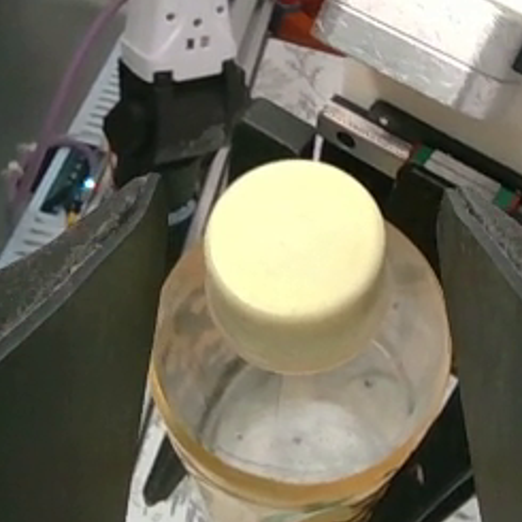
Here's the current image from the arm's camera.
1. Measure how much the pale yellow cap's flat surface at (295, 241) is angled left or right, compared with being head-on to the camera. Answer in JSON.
{"direction": "none", "degrees": 0}
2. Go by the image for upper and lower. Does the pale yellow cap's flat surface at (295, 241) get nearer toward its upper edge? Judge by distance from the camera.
no
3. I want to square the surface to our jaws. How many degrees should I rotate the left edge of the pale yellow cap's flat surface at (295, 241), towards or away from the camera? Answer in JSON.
{"turn": "none", "degrees": 0}
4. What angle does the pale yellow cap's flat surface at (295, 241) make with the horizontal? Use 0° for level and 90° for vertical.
18°
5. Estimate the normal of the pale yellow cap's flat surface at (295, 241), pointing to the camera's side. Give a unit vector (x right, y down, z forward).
(-0.04, -0.42, -0.91)
